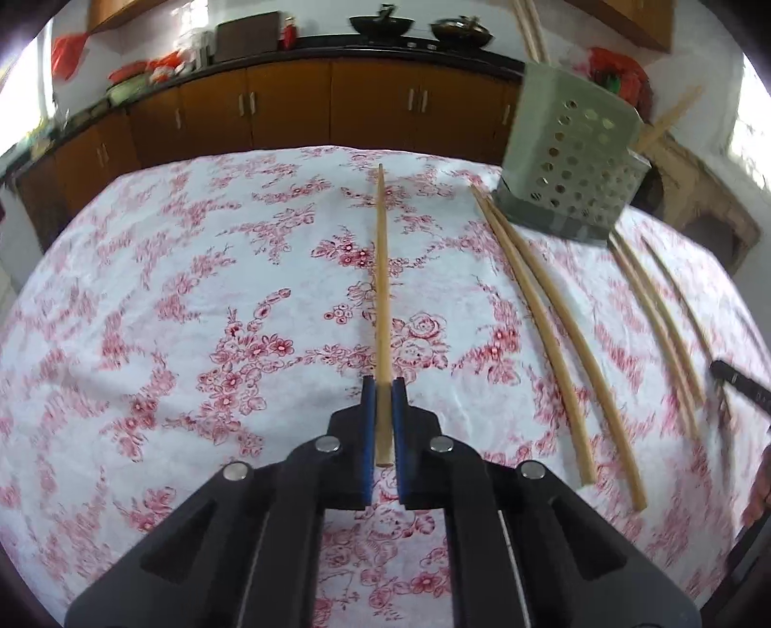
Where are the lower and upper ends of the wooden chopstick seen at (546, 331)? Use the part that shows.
(590, 484) and (473, 187)
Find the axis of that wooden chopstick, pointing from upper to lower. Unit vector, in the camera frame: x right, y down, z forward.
(0.05, 0.79, -0.61)
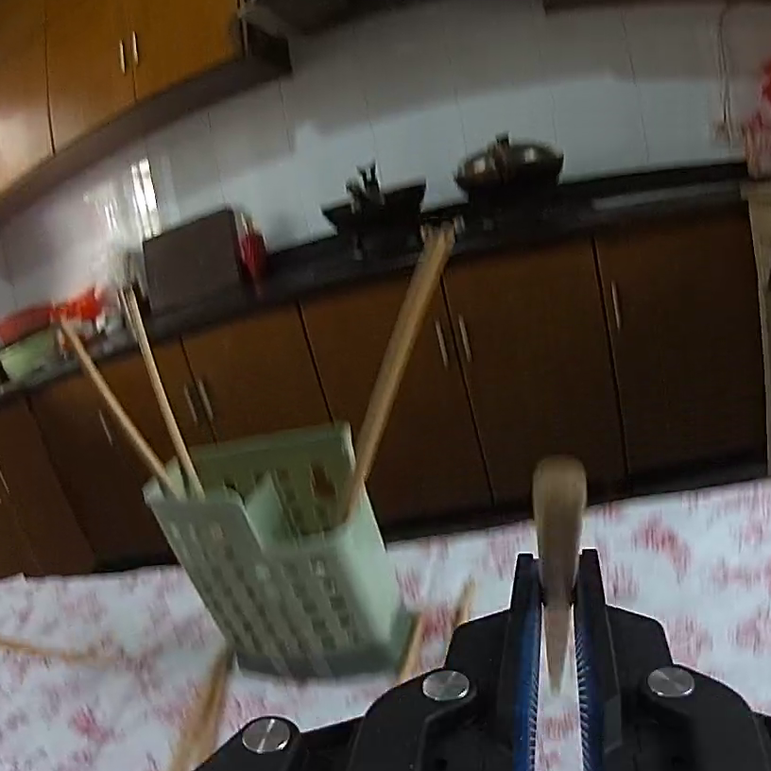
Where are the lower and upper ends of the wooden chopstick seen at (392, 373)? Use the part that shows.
(344, 524) and (448, 224)
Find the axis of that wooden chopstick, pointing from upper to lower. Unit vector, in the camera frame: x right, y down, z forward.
(-0.31, 0.91, 0.28)
